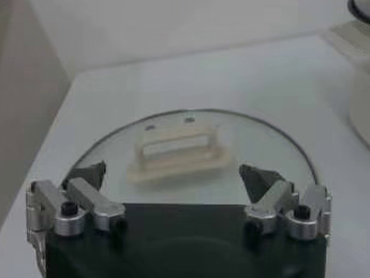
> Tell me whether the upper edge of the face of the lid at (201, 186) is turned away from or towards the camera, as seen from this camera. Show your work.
Normal (right, down, forward): [-0.11, -0.78, -0.62]
Result: Away
